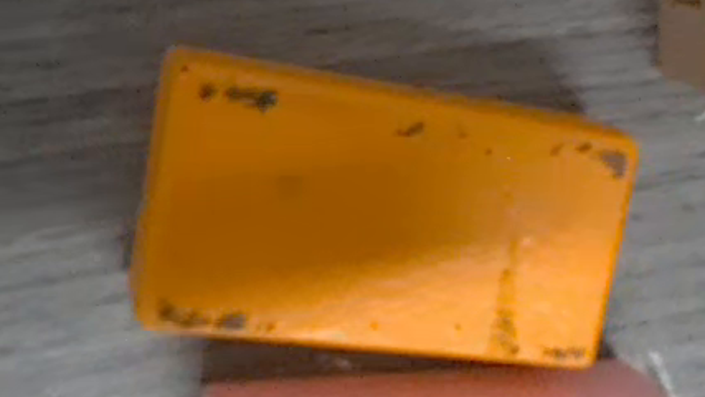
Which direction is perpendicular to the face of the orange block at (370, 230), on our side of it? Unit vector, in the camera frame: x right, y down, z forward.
(0.27, 0.29, -0.92)
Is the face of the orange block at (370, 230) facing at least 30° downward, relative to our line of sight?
nope
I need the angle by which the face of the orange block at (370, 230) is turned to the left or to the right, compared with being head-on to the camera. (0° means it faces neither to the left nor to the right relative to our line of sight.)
17° right
